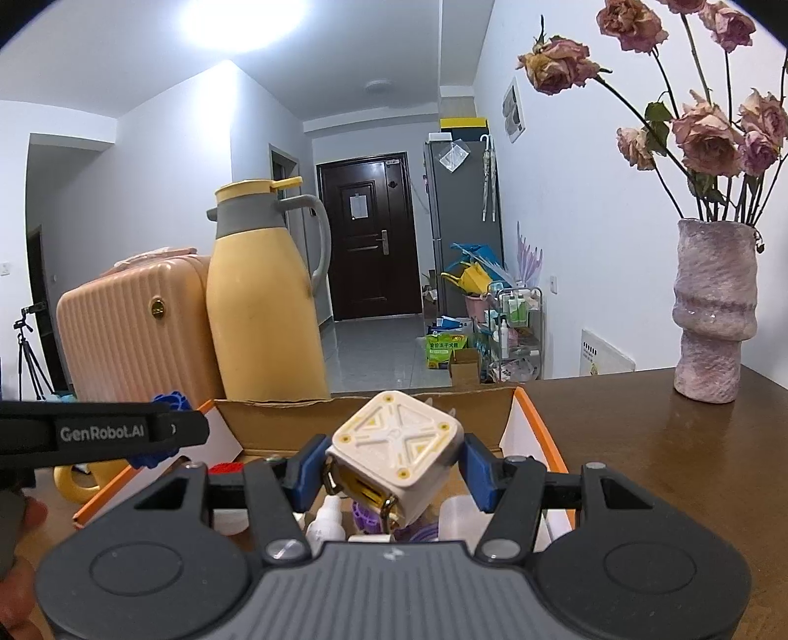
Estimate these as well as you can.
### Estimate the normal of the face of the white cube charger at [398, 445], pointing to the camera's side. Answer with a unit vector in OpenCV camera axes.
x=-0.03, y=-0.84, z=-0.53

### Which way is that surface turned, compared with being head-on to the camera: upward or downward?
Up.

